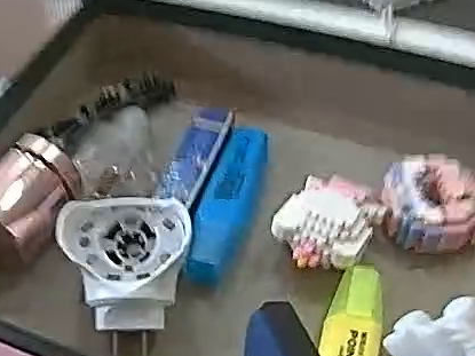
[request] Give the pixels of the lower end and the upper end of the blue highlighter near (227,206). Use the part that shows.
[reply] (199,284) and (255,128)
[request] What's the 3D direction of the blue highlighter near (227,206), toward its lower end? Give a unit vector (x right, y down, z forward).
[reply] x=-0.23, y=0.67, z=-0.71
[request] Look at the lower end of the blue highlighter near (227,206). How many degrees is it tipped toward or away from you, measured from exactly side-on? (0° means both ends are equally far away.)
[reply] toward by 43 degrees
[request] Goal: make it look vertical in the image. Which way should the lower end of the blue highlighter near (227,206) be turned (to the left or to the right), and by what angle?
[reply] turn it right by 20 degrees
